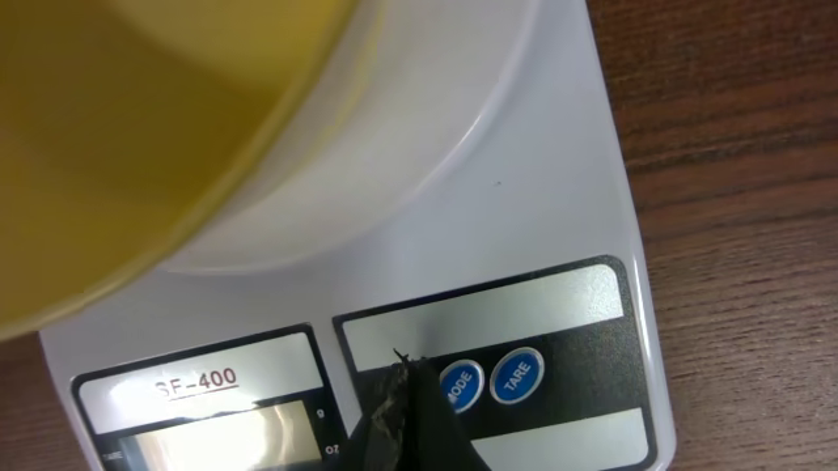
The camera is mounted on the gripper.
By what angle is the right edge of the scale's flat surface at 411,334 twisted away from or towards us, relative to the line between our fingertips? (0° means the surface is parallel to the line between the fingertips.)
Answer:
4 deg towards us
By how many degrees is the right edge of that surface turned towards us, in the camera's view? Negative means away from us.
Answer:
5
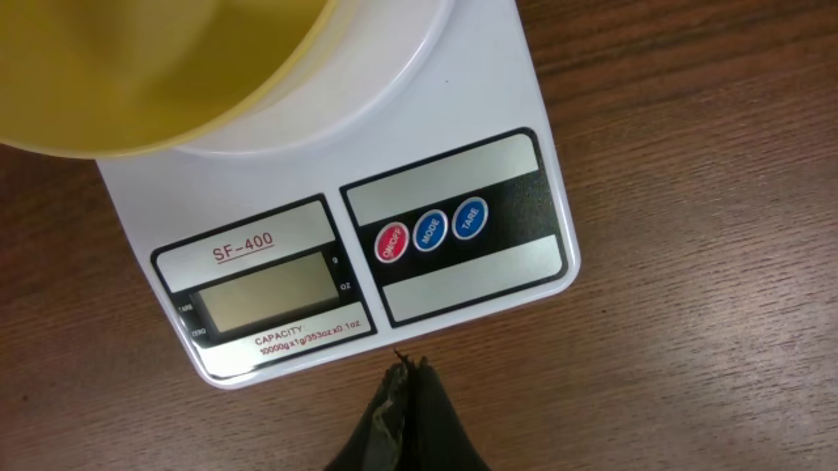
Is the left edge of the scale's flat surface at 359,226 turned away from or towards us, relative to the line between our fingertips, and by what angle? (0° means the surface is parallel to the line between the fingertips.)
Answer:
0 deg
